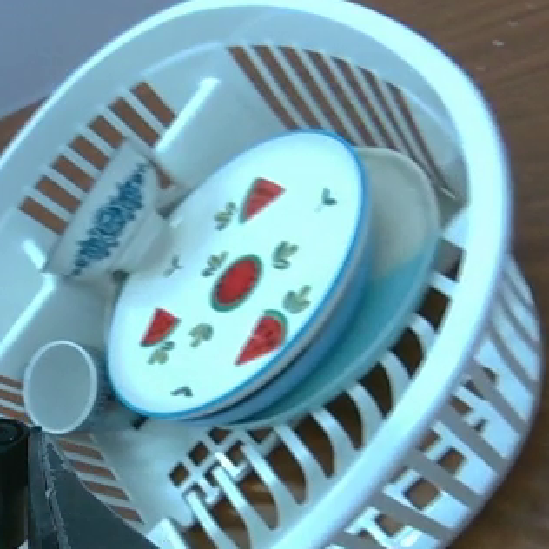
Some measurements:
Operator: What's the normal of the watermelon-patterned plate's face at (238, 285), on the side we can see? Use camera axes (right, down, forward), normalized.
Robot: x=-0.63, y=-0.52, z=-0.58
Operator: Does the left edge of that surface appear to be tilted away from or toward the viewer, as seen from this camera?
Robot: Away
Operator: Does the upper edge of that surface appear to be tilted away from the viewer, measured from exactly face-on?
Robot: Yes
